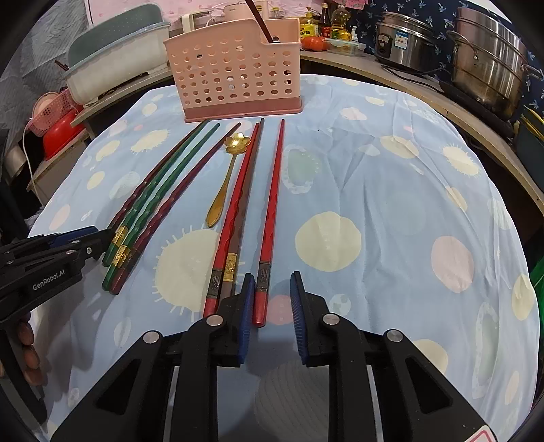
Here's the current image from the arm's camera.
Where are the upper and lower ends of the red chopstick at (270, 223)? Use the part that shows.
(283, 119) and (257, 327)
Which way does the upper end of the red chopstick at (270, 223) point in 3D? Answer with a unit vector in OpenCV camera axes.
[0.09, -0.78, 0.62]
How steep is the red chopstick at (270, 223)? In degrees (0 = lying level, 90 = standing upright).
1 deg
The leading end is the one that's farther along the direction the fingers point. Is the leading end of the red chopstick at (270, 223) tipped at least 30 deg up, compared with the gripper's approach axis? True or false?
True
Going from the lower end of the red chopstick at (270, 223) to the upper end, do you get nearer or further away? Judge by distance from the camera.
Further away
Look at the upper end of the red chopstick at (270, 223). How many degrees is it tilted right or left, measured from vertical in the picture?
7 deg right
